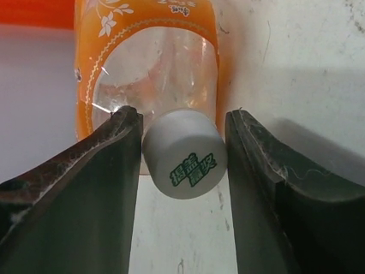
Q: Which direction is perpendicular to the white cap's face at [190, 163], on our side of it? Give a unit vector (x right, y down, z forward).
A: (0.24, 0.31, -0.92)
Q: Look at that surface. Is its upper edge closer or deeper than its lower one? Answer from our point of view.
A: Closer
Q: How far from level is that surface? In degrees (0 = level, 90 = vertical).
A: 85 degrees
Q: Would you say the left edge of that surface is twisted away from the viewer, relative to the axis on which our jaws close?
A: No
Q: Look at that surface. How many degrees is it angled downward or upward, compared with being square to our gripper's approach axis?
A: Up by 42 degrees
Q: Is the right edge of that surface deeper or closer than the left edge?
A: Deeper
